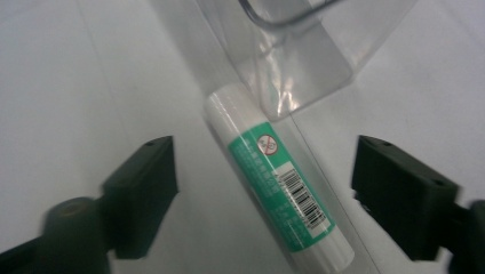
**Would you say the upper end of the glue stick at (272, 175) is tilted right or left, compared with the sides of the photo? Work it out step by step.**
Ends: upper (217, 90); lower (336, 273)
Result: Left

